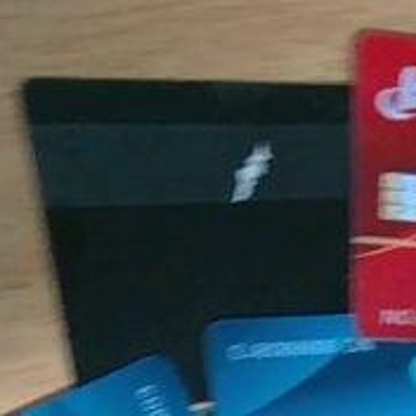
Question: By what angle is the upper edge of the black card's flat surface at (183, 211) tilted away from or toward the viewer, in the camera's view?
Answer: away from the viewer by 3°

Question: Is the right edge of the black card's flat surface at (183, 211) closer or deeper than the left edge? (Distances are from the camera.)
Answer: deeper

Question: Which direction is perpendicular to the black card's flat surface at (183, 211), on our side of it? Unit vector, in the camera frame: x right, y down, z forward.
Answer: x=0.17, y=-0.06, z=-0.98

